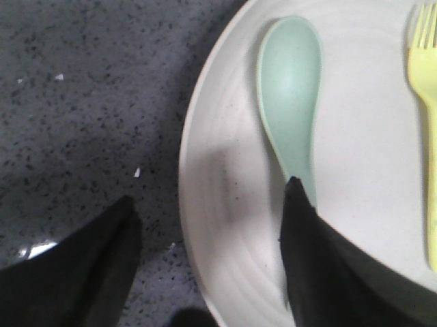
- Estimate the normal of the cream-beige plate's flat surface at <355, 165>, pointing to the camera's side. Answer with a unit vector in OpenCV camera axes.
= x=0.27, y=0.02, z=-0.96
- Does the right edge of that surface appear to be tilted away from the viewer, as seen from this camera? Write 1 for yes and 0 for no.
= 1
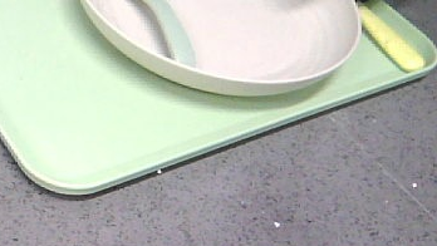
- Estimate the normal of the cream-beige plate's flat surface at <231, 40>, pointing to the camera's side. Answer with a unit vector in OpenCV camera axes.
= x=0.30, y=-0.72, z=-0.62
